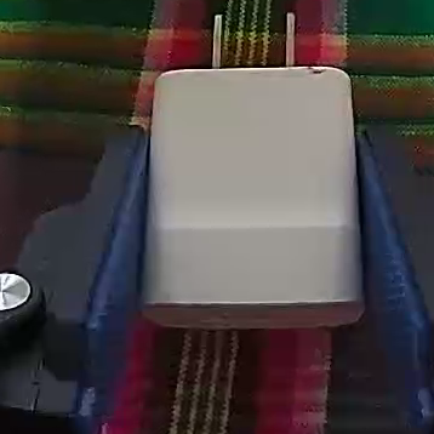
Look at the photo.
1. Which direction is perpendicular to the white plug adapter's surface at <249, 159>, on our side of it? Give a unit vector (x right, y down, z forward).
x=-0.10, y=-0.32, z=-0.94
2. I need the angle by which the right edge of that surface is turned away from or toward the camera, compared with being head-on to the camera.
4° toward
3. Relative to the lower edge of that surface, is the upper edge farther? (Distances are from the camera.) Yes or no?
yes
